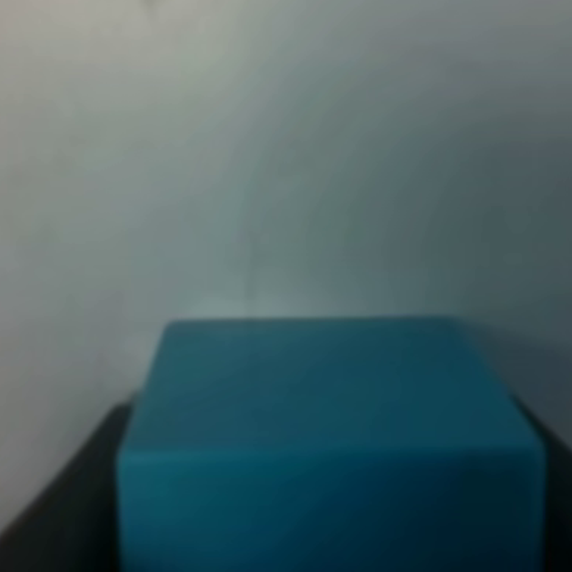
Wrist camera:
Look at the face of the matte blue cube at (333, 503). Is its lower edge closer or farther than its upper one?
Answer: farther
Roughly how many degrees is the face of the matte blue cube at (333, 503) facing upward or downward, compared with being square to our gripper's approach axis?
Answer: 14° up
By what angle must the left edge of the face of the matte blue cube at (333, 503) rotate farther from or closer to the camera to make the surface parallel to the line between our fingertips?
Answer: turn it 1° farther from the camera
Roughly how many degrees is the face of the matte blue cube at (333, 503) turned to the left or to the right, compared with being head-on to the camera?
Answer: 7° right
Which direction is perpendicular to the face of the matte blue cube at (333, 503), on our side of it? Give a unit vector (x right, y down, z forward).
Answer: (0.06, 0.23, -0.97)
